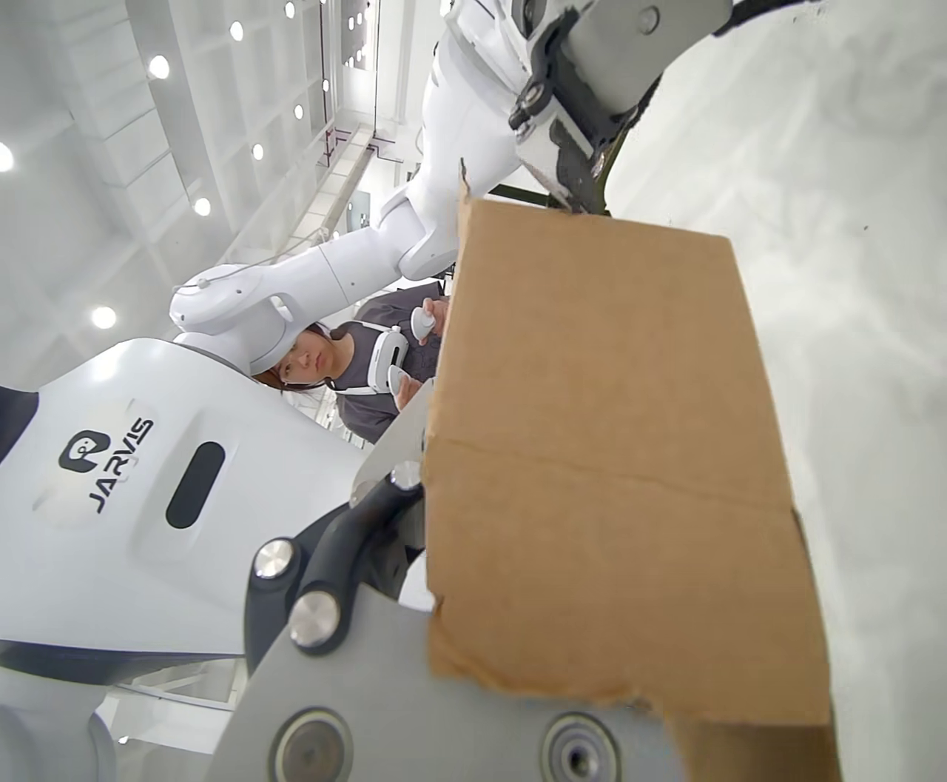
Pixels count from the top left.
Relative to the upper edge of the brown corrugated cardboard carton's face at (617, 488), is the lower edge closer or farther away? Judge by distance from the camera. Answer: Closer.
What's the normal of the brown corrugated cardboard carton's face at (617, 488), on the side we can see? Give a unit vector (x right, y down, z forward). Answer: x=0.06, y=-0.46, z=-0.89
